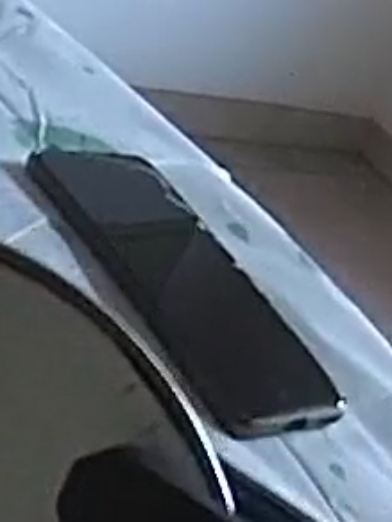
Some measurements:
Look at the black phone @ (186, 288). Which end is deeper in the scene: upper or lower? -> Upper
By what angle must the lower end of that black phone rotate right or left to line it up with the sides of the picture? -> Turn it 39° left
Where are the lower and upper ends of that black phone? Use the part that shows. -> (309, 448) and (53, 134)
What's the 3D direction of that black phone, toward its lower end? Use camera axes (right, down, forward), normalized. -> [0.58, 0.64, -0.50]
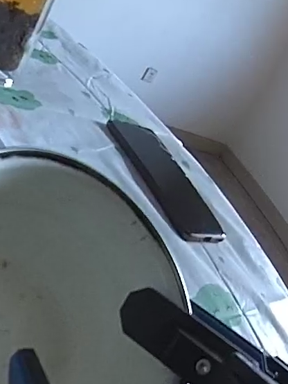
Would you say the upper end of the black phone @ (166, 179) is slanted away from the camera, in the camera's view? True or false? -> True
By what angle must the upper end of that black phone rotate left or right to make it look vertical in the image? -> Turn it 35° right
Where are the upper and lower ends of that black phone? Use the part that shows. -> (116, 113) and (211, 249)
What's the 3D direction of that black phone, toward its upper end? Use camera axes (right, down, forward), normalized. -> [-0.48, -0.72, 0.51]
